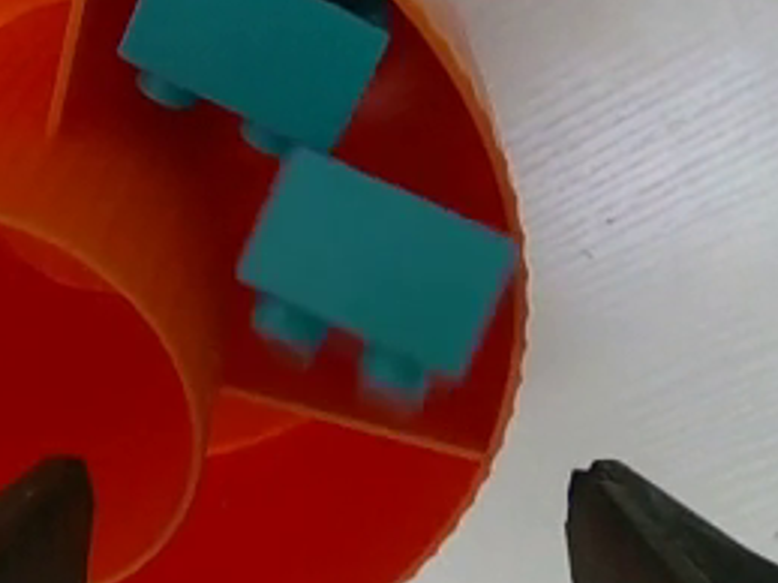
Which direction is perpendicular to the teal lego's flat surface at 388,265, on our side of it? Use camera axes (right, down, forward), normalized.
(0.04, 0.28, -0.96)

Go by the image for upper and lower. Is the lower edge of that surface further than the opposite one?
Yes.

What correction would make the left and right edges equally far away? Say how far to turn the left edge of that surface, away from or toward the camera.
Turn it 2° away from the camera.

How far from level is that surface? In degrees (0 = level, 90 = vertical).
11°.

